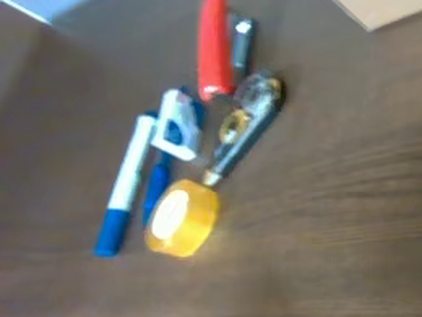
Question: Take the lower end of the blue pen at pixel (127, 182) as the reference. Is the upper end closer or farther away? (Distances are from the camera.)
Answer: farther away

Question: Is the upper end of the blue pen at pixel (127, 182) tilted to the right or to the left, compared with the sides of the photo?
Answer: right

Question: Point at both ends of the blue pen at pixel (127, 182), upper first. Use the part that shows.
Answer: (149, 111) and (104, 256)

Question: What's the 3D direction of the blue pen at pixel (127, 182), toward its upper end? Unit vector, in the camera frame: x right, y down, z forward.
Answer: [0.20, -0.91, 0.37]

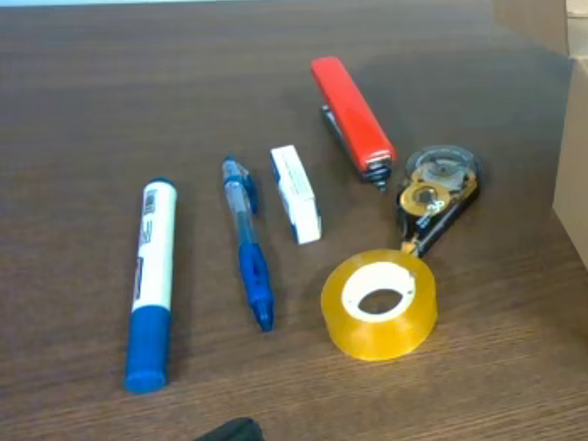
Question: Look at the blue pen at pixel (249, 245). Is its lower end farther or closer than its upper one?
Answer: closer

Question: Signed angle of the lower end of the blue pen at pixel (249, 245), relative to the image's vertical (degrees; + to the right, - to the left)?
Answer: 10

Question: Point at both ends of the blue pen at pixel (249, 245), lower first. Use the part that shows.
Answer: (265, 331) and (233, 157)

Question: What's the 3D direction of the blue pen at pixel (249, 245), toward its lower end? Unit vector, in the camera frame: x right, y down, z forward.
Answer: [0.15, 0.62, -0.77]

